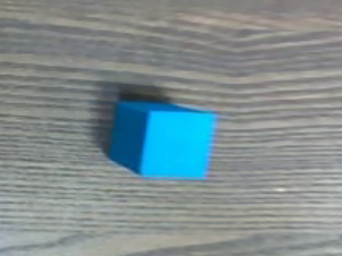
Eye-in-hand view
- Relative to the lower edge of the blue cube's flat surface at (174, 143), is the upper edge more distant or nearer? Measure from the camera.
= Nearer.
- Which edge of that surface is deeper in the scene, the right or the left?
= Right.
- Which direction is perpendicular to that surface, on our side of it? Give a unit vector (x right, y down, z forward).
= (0.51, 0.16, -0.84)
